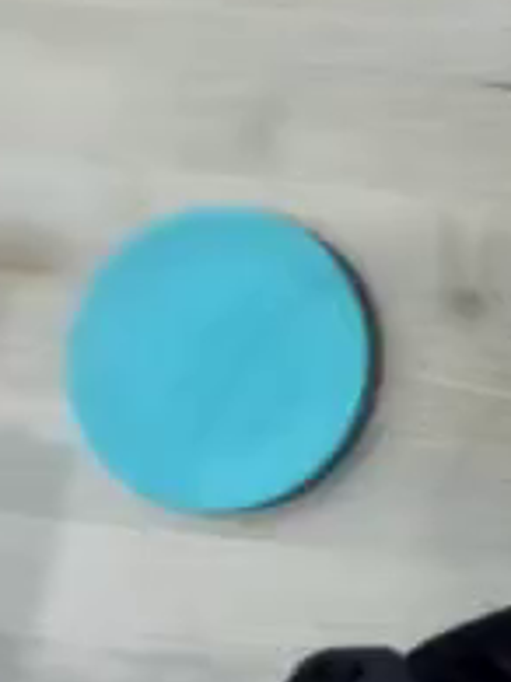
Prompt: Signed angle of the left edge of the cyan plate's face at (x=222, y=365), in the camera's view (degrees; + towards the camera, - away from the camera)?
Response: -35

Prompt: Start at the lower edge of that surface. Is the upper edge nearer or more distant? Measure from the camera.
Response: More distant.

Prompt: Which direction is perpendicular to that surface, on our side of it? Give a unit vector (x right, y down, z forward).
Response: x=-0.55, y=-0.14, z=-0.82

